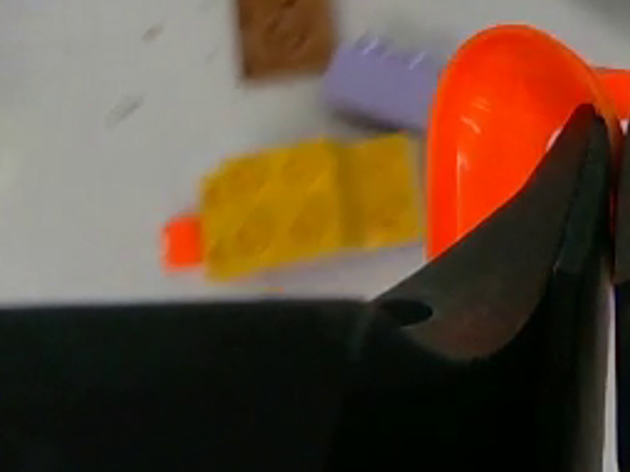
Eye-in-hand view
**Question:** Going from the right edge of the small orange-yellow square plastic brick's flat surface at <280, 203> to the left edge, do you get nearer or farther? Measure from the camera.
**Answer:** Farther

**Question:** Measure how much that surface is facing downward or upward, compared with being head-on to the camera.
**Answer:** Up by 5 degrees

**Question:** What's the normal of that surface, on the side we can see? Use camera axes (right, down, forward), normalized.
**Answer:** x=-0.33, y=-0.05, z=-0.94

